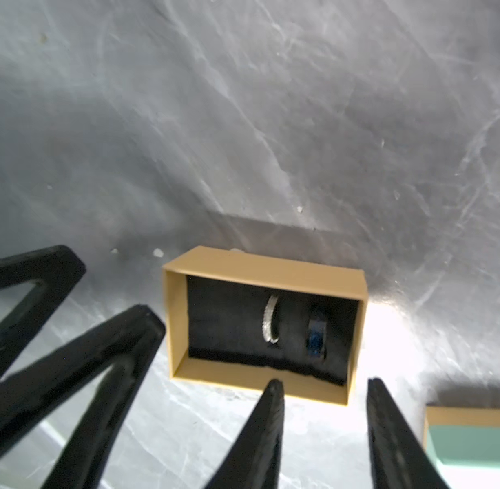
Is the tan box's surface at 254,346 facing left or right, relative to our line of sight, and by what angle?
19° left
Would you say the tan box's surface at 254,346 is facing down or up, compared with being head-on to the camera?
Down
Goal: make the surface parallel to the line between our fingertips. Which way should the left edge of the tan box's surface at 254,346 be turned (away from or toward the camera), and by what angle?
Turn it 4° toward the camera
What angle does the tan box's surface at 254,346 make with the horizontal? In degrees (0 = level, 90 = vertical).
4°
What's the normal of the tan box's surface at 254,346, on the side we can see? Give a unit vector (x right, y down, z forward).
(-0.31, 0.23, -0.92)
